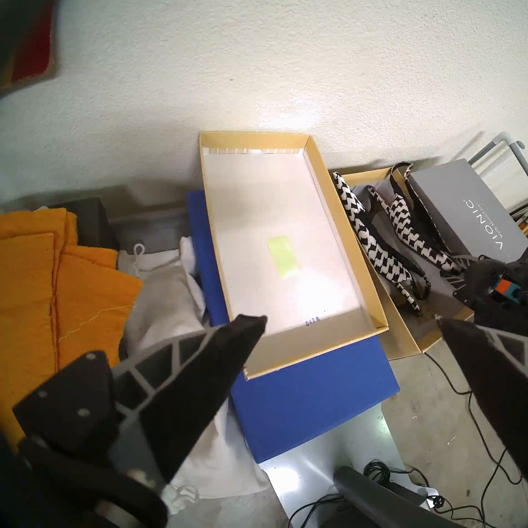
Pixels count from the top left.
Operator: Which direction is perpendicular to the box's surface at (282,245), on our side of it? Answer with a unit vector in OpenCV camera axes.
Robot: x=0.09, y=-0.40, z=-0.91
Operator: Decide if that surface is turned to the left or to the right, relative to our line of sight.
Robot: to the right
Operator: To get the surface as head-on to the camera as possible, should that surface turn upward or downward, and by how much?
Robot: turn it downward by 27 deg
